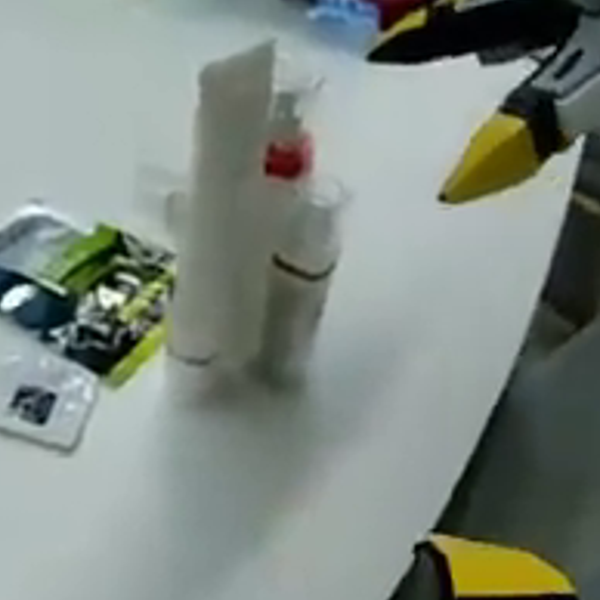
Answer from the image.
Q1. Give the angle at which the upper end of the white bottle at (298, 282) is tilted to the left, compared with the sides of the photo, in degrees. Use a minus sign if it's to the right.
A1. -11

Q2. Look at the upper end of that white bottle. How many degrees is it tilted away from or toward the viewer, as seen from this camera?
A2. toward by 37°

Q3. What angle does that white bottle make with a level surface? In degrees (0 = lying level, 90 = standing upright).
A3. 87°

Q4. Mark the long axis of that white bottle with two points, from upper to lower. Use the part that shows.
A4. (316, 178) and (276, 385)

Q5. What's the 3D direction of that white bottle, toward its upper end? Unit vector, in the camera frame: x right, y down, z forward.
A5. (0.17, -0.78, -0.61)

